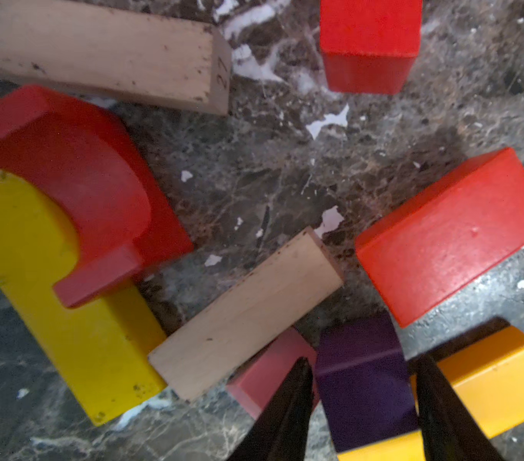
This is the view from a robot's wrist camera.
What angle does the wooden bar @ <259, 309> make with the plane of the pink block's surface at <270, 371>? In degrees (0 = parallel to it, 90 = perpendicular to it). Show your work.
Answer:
Ends: right <329, 253>; left <165, 385>
Axis, left to right (right, down, forward): (0.74, -0.60, -0.31)
Other normal: (0.27, -0.25, -0.93)
Result: 40 degrees.
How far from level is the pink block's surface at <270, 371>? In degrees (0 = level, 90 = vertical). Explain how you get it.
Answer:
Normal (right, down, forward): (0.27, -0.25, -0.93)
Up: (-0.30, 0.12, -0.94)
Result: 40 degrees.
